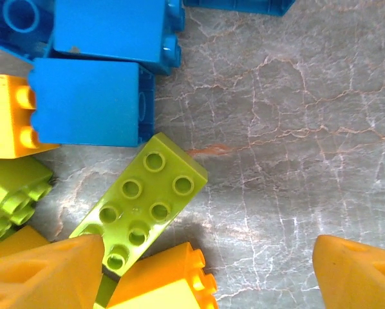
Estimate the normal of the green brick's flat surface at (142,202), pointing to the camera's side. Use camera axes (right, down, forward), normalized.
x=-0.08, y=0.17, z=-0.98
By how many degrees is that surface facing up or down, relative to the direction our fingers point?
17° up
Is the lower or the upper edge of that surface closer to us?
upper
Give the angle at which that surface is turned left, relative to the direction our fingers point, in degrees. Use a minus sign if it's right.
1
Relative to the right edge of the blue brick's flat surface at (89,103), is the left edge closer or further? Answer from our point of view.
further
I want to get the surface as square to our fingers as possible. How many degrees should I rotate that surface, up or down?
turn it 16° down
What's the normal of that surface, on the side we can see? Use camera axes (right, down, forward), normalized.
x=-0.07, y=0.18, z=-0.98
